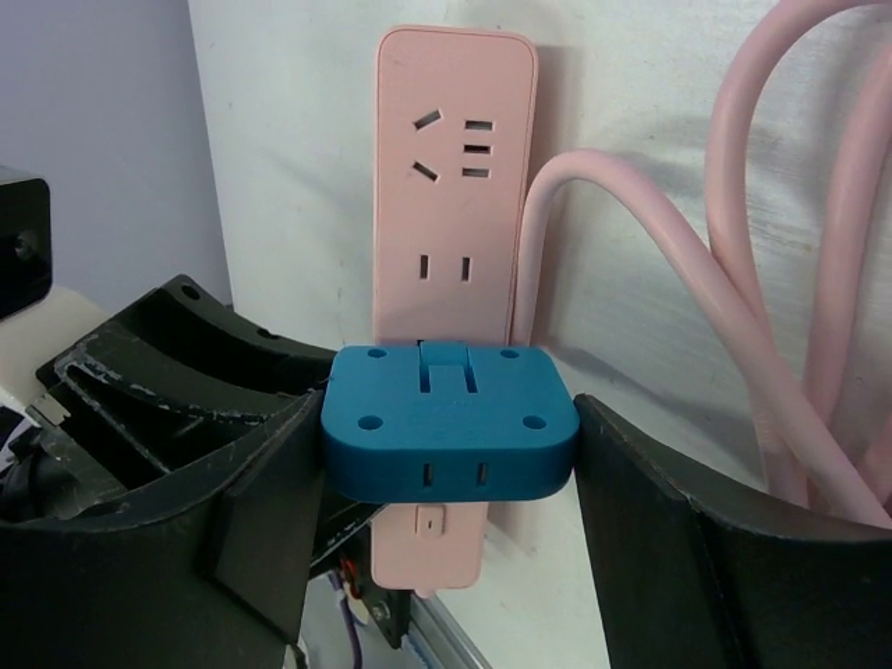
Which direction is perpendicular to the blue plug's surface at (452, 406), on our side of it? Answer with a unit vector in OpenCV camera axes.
x=0.03, y=-0.89, z=-0.45

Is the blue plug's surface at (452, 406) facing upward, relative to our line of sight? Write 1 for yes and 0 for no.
1

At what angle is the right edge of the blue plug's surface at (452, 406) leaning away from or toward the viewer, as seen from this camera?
3° away from the viewer.

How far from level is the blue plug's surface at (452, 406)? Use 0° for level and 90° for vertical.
89°.

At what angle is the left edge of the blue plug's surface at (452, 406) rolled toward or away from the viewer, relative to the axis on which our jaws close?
2° toward the viewer.

